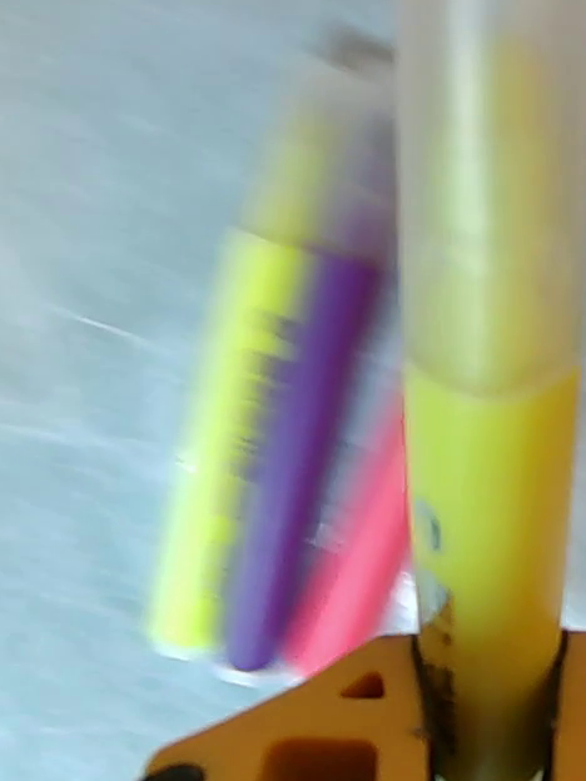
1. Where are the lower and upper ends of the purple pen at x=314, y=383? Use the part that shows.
x=244, y=671 and x=397, y=91
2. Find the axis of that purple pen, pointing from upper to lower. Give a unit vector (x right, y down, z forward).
(-0.26, 0.95, 0.19)
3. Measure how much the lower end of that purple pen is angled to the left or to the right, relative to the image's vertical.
15° left.
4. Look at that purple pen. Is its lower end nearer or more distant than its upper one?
More distant.
